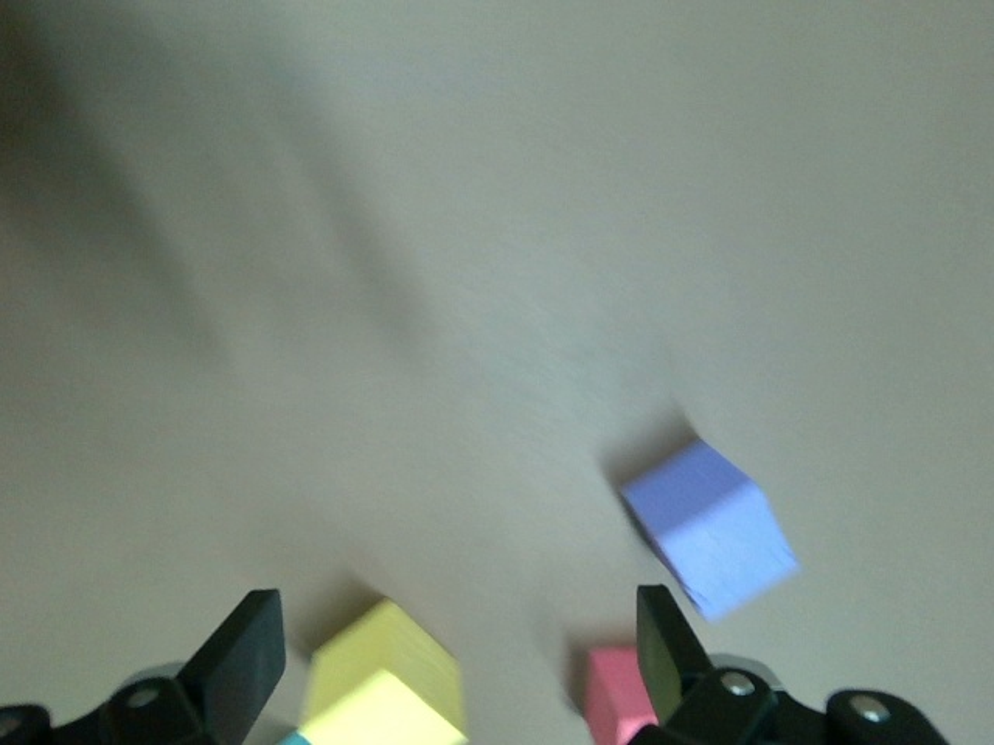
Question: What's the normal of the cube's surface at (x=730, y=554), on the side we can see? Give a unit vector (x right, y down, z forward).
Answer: (0.14, 0.28, -0.95)

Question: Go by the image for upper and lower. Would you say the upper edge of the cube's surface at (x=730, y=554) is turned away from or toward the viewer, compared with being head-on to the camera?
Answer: toward the viewer

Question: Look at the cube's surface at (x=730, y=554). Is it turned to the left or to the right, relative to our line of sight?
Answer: to the right

